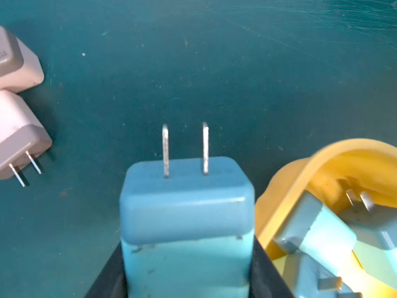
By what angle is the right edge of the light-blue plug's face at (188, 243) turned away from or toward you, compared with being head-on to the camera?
Away by 8 degrees.

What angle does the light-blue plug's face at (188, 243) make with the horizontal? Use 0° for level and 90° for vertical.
21 degrees.

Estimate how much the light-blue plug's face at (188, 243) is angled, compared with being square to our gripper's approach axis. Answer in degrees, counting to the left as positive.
-7

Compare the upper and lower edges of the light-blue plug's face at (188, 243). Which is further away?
Lower.

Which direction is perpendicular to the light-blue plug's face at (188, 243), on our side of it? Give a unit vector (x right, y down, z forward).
(0.15, 0.36, -0.92)

